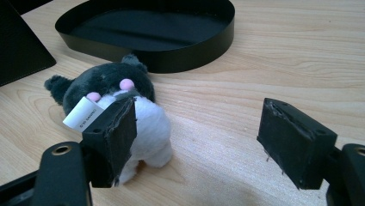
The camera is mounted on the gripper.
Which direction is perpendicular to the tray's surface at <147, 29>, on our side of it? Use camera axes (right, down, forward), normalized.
(-0.16, -0.66, -0.74)

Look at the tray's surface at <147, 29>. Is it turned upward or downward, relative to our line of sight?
upward

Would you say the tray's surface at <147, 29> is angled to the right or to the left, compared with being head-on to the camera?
to the left

